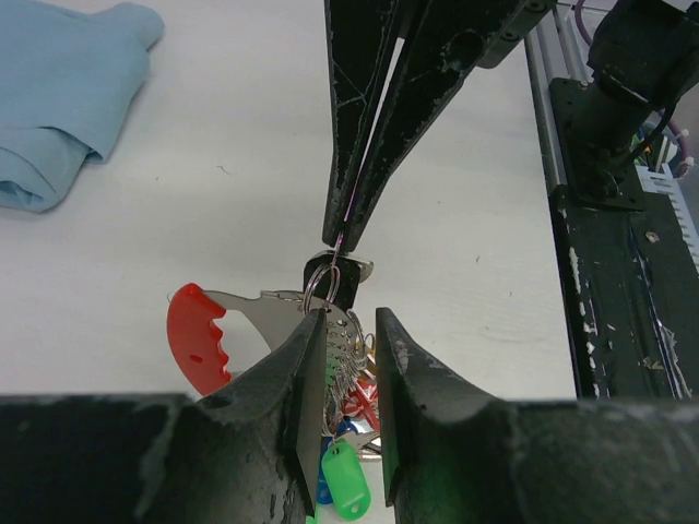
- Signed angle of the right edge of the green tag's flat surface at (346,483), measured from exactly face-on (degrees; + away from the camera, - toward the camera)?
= 12
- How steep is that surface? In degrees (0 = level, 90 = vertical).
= 17°
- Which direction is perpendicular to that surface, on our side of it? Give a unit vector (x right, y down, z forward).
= [0.21, -0.30, -0.93]
